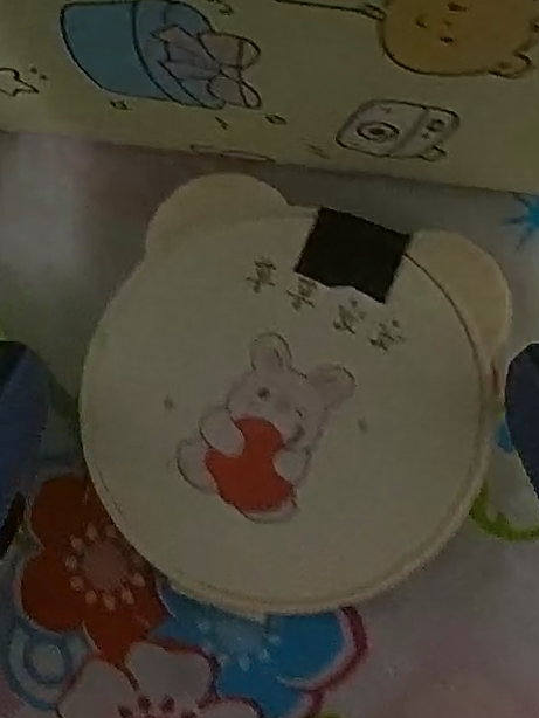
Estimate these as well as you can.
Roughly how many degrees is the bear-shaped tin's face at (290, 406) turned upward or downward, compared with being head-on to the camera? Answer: 1° upward
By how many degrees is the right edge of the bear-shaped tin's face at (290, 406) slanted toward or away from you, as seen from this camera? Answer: 4° toward me
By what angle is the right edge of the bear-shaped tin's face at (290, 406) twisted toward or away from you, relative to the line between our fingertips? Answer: 6° toward me
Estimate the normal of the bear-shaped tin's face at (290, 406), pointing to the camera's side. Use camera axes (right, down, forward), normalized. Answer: x=-0.10, y=-0.09, z=-0.99
